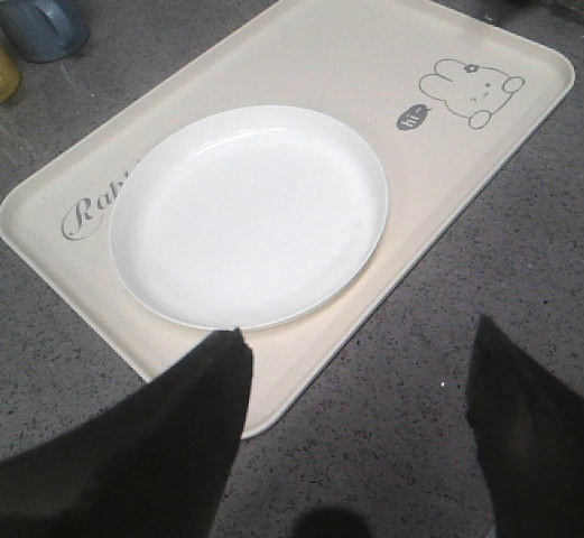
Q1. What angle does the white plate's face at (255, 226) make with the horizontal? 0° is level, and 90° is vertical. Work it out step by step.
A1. Normal (right, down, forward): (-0.18, -0.52, -0.84)
Up: (-0.18, -0.51, -0.84)
Result: 0 deg

